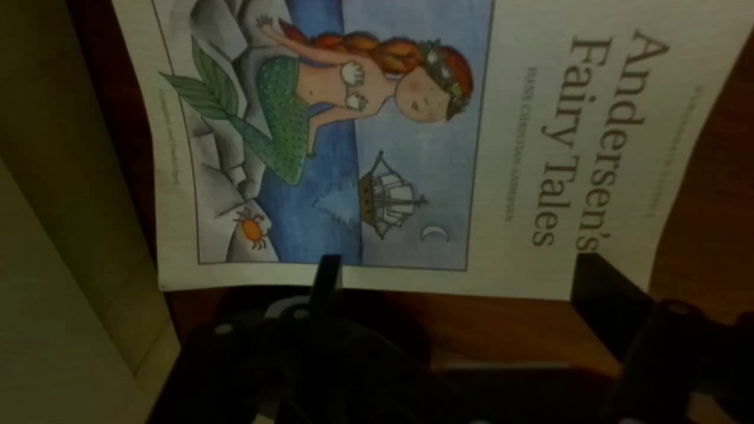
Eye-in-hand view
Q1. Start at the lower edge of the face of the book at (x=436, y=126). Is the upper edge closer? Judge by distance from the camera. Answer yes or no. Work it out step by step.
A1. Normal (right, down, forward): (-0.16, 0.51, -0.85)
Result: Yes.

